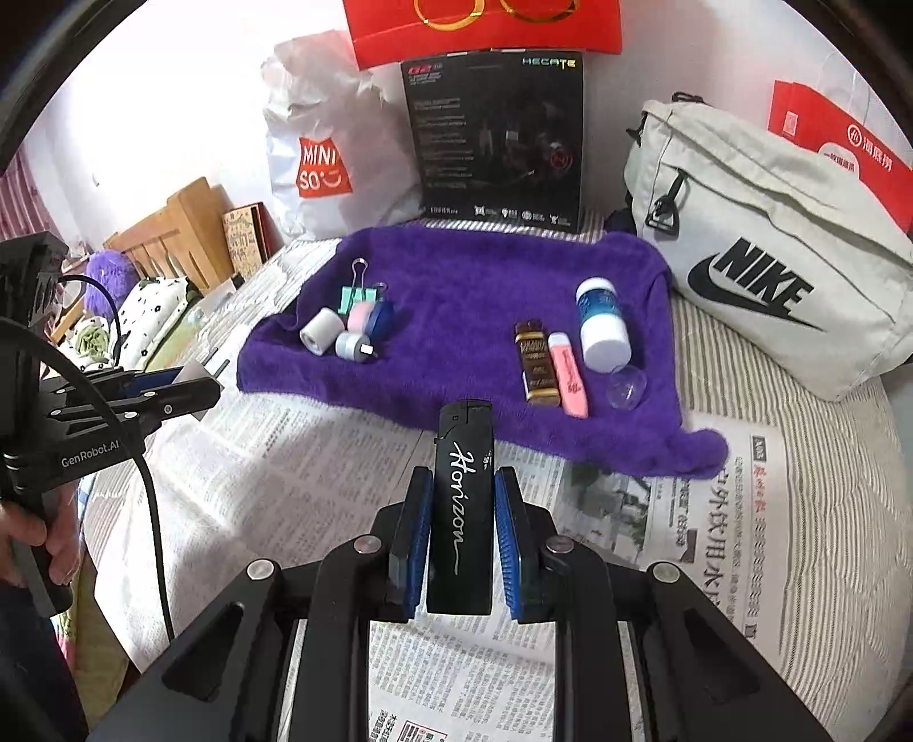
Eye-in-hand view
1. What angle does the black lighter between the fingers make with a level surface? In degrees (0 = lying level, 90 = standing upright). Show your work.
Ends: upper (468, 399); lower (459, 615)
Axis, lower to upper (right, down, forward): x=0.05, y=-0.86, z=0.51
Up: x=-0.12, y=-0.67, z=-0.74
Result: 11°
